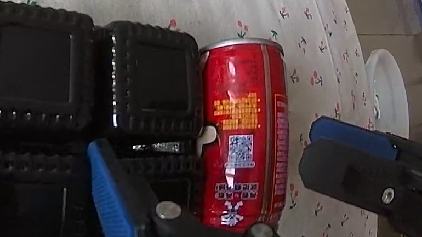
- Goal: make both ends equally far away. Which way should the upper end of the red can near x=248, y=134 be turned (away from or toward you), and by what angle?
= turn it toward me by 5°
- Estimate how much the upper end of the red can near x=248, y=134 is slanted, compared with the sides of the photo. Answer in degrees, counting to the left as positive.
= -2
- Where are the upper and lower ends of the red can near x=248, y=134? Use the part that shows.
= x=245, y=38 and x=239, y=230
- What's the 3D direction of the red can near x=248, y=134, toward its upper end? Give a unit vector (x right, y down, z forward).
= (0.00, -0.99, 0.12)
